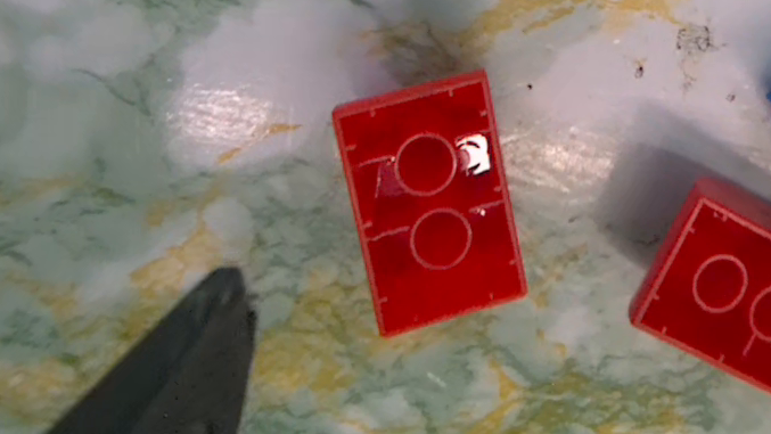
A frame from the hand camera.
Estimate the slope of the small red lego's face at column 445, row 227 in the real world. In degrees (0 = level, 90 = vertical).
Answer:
3°.
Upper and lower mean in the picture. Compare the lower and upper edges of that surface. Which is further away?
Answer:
Lower.
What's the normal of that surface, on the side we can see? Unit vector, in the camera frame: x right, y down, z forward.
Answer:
x=-0.05, y=0.43, z=-0.90
